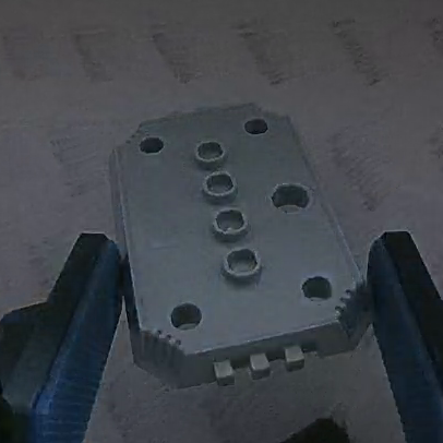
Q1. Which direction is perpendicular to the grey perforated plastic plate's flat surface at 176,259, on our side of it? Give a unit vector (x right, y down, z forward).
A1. (-0.09, -0.64, -0.76)

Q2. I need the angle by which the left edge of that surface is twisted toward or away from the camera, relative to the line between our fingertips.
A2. 4 degrees away

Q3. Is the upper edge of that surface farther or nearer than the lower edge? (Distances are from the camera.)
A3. Farther

